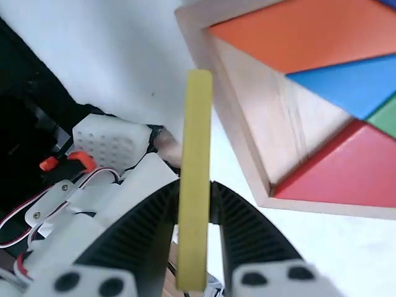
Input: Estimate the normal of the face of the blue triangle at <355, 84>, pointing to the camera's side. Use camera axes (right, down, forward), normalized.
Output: (-0.40, 0.60, -0.69)
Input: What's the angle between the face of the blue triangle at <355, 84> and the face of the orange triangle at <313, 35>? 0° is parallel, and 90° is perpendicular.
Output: 2 degrees.
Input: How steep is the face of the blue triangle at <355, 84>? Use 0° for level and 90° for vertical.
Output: 2 degrees.
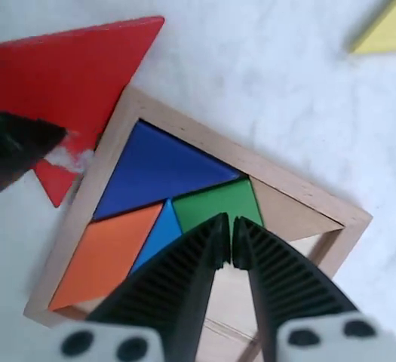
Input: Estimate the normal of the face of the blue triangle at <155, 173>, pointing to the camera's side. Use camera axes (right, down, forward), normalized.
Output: (-0.11, 0.28, -0.95)
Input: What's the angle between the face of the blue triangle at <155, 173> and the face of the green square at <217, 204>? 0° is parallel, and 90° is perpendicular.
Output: 1 degree.
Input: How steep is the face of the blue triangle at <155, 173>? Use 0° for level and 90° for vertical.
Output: 3 degrees.
